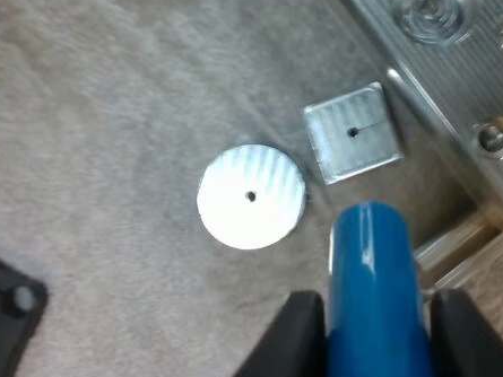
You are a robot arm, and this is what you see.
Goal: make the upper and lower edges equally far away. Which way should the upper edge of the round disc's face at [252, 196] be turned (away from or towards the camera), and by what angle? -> Turn it 2° towards the camera
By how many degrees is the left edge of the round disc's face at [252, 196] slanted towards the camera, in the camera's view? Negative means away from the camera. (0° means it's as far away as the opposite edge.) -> -4
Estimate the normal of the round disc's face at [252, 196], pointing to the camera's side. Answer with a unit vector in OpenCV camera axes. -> x=-0.07, y=-0.05, z=-1.00
